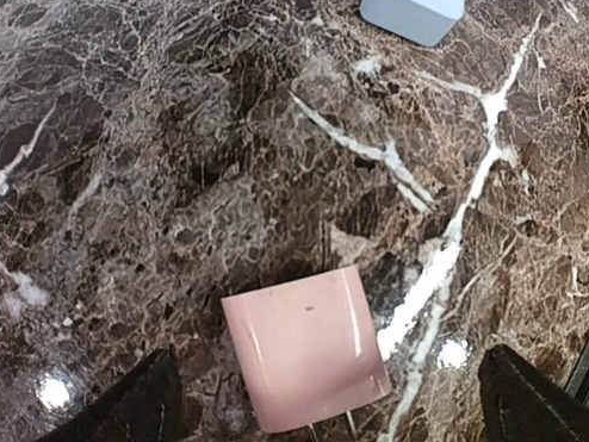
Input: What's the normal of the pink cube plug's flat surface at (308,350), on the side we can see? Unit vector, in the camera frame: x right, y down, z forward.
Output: [0.20, -0.20, -0.96]
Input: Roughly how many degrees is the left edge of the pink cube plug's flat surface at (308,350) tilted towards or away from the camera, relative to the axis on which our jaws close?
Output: 17° towards.
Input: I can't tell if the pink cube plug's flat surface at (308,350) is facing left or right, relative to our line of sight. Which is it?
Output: Right.
